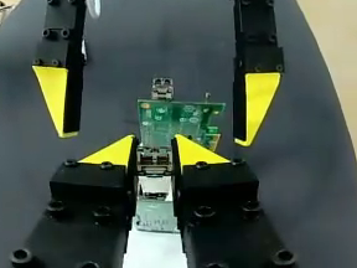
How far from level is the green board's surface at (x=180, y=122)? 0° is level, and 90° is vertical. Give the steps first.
Normal (right, down, forward): (-0.01, 0.85, -0.53)
Up: (0.03, -0.49, -0.87)
Result: 88°
